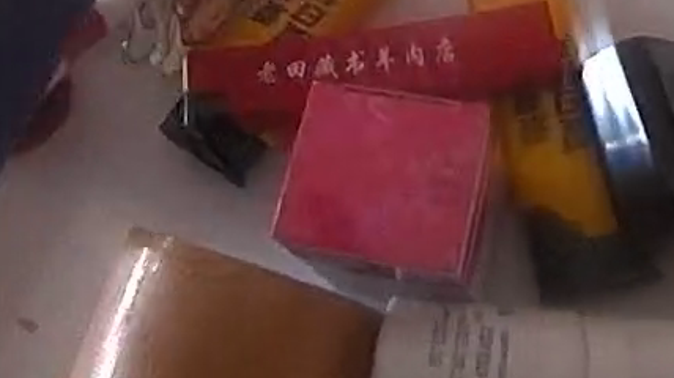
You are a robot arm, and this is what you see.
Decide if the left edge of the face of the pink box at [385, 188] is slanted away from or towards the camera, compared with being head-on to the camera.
away

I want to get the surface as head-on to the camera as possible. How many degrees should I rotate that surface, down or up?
turn it down by 13°

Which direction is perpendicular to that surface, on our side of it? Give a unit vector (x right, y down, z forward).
x=-0.19, y=-0.23, z=-0.96

